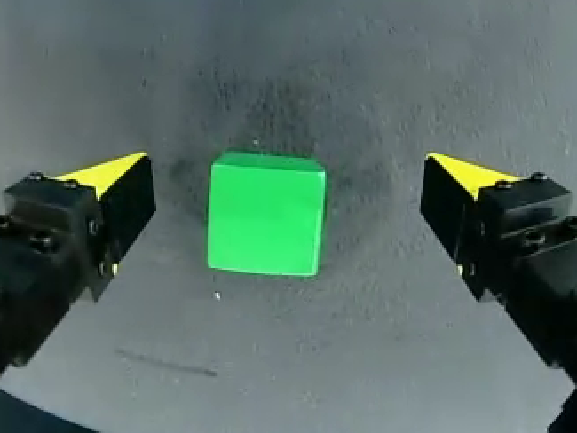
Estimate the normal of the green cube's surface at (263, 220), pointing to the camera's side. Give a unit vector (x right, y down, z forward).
(0.02, 0.26, -0.97)
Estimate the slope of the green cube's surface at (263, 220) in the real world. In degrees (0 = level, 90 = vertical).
2 degrees
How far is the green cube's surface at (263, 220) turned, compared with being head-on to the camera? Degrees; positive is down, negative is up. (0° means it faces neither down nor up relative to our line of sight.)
16
